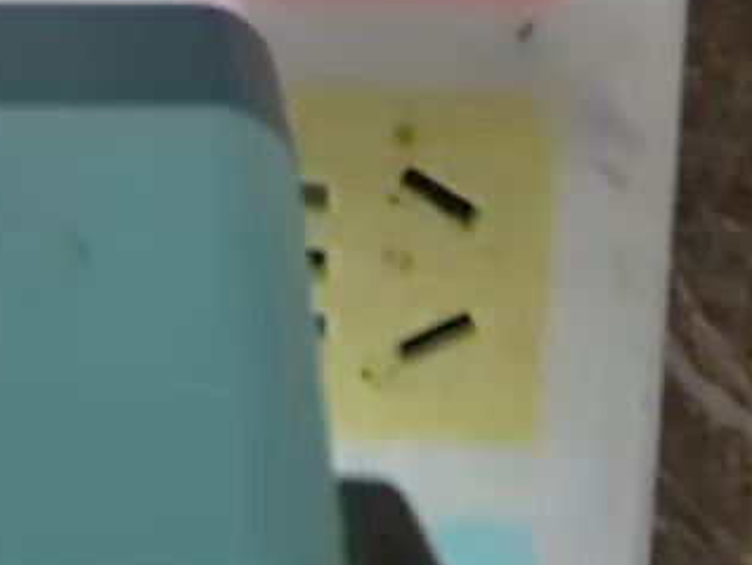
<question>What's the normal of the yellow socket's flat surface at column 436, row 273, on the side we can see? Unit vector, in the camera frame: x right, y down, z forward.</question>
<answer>(0.04, 0.51, -0.86)</answer>
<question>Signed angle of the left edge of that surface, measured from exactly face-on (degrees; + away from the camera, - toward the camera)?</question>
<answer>-5</answer>
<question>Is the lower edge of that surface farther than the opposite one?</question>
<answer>Yes.</answer>
